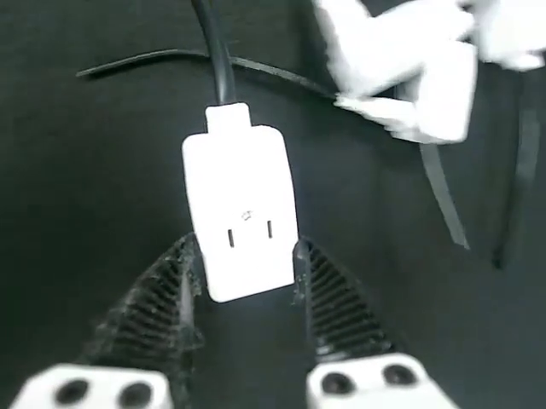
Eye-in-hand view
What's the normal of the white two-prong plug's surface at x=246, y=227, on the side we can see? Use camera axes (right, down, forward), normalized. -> [0.22, 0.14, -0.96]
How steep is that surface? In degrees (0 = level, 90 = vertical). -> 3°
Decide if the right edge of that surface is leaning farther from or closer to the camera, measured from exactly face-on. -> farther
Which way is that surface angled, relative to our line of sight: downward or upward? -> down
